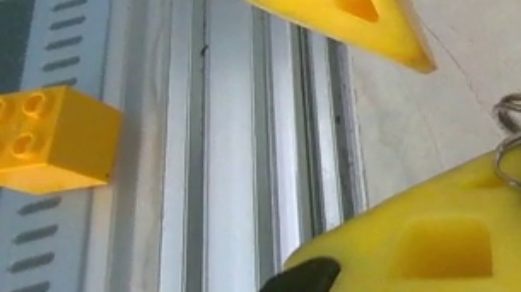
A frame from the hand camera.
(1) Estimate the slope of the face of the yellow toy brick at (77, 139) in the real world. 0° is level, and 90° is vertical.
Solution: 89 degrees
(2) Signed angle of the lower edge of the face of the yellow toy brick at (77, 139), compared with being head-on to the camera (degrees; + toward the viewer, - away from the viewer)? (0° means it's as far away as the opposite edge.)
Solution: 5
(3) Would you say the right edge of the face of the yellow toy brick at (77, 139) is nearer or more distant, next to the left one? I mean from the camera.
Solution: more distant
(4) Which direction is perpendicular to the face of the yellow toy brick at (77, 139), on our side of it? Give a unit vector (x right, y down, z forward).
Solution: x=0.90, y=-0.07, z=-0.43
